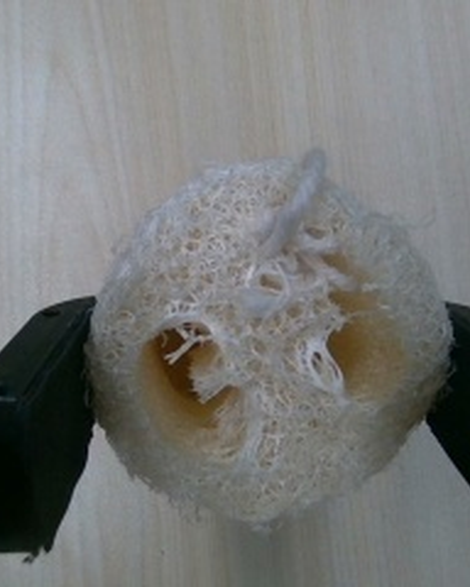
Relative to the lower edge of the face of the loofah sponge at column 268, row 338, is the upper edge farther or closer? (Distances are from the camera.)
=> closer
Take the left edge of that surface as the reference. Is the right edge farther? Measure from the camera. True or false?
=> true
